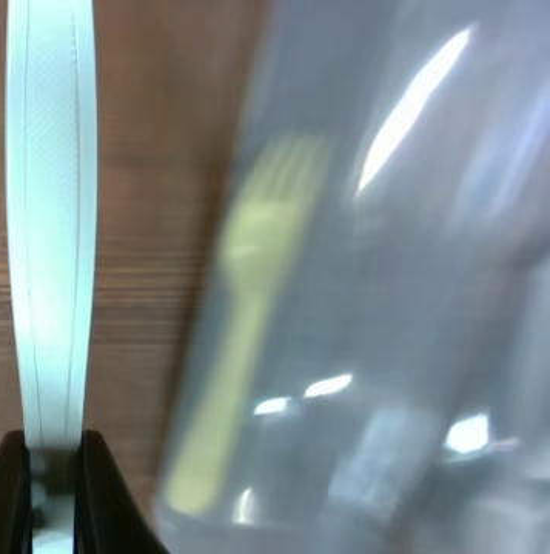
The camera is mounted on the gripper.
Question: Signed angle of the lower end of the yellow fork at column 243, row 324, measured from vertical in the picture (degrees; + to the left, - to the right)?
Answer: 16

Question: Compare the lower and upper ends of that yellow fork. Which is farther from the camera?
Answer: lower

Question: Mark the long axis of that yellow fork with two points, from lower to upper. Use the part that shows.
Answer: column 189, row 515 and column 295, row 132

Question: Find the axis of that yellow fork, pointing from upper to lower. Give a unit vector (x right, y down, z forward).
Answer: (-0.25, 0.94, 0.24)

